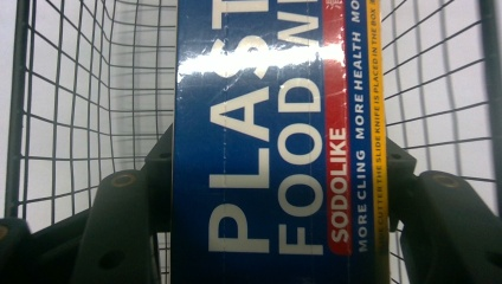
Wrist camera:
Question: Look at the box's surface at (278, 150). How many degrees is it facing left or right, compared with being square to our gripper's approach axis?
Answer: left by 4°

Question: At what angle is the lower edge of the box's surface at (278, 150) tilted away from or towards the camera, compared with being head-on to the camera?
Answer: towards by 3°

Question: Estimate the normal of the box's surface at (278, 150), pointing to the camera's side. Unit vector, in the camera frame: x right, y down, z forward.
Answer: (-0.07, -0.09, -0.99)

